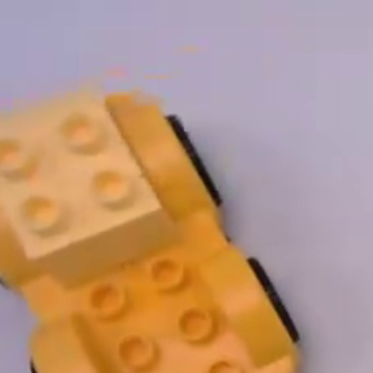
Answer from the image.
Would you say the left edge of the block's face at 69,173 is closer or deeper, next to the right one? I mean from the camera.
Deeper
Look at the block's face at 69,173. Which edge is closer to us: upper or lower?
Lower
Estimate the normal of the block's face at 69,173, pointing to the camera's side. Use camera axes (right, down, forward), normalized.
x=-0.21, y=-0.45, z=-0.87
